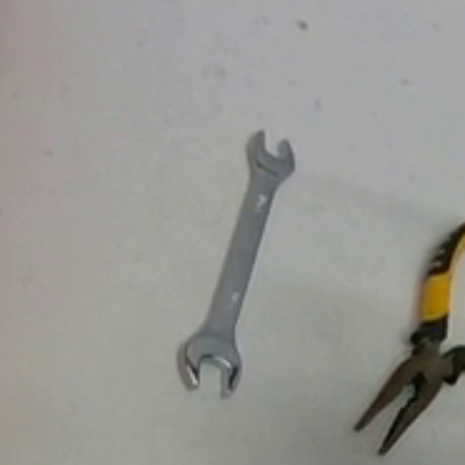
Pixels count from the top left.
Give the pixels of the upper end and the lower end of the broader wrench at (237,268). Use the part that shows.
(276,136) and (201,392)
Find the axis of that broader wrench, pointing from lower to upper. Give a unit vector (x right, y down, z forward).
(0.24, -0.75, 0.62)
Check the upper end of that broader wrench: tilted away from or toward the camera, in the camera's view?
away
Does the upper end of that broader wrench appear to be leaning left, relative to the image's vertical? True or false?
false
